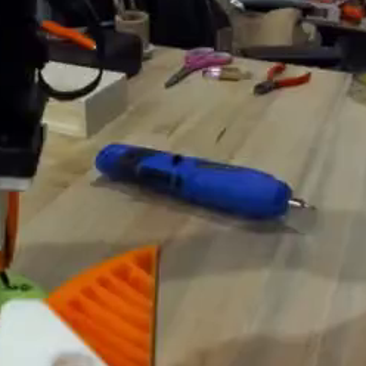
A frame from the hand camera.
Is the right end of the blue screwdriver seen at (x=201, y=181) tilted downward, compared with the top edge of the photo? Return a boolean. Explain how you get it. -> Ends: right (x=310, y=208); left (x=97, y=155)
Result: True
